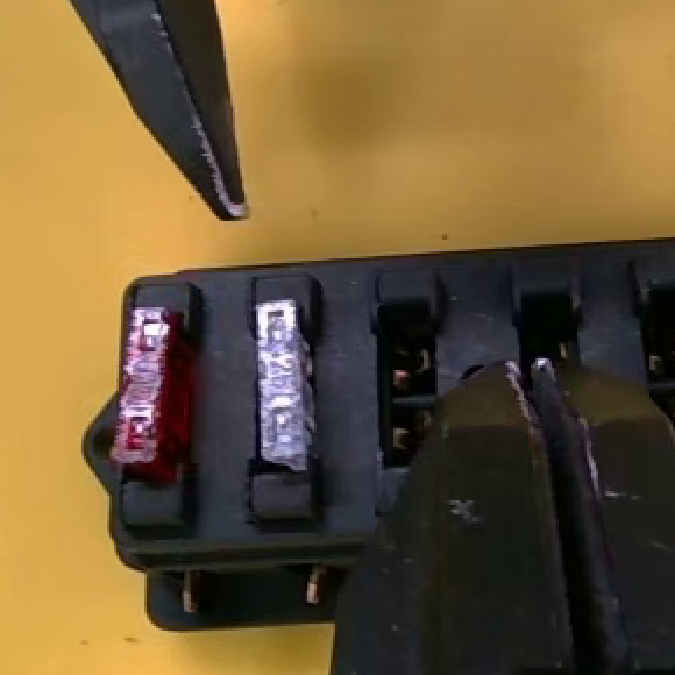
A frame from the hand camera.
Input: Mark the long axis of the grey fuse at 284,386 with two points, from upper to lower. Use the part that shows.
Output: 279,302 and 288,472
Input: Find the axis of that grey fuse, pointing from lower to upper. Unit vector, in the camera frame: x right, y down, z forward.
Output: (-0.07, -0.92, 0.38)
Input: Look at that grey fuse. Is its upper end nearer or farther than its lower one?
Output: farther
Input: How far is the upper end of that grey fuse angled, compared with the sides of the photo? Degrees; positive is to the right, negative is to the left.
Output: -3
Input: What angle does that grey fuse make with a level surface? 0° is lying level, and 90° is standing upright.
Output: 1 degree
